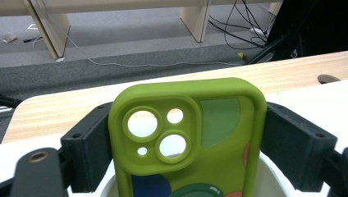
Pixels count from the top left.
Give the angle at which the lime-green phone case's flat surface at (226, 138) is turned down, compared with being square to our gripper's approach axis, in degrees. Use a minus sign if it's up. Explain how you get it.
Normal (right, down, forward): x=0.13, y=0.35, z=-0.93
Fingers: x=0.00, y=-0.30, z=0.95
Result: 3

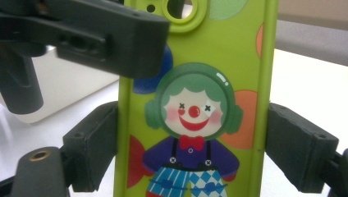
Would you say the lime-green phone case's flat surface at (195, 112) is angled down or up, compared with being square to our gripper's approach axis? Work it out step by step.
Normal (right, down, forward): x=-0.03, y=0.07, z=-1.00
Fingers: x=-0.01, y=-0.31, z=0.95
Result: Up

